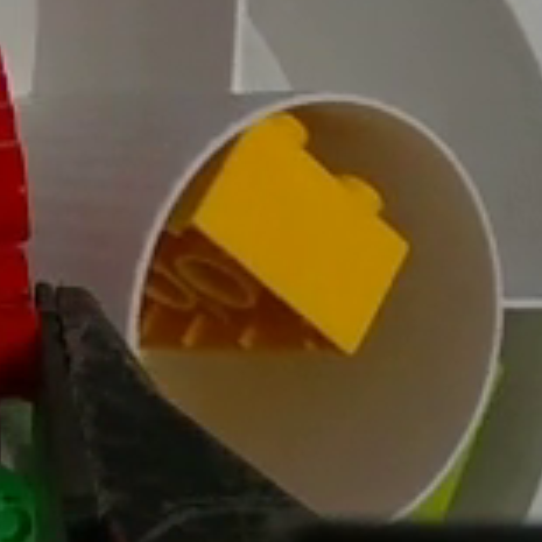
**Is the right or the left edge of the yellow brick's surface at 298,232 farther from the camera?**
Right

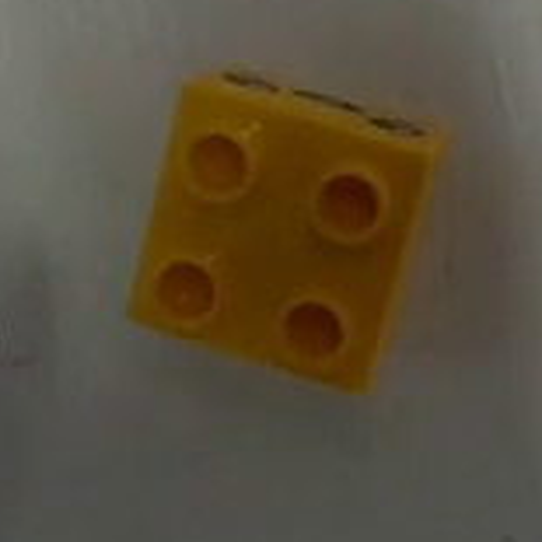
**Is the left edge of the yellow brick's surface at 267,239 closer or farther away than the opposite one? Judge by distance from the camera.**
Farther away

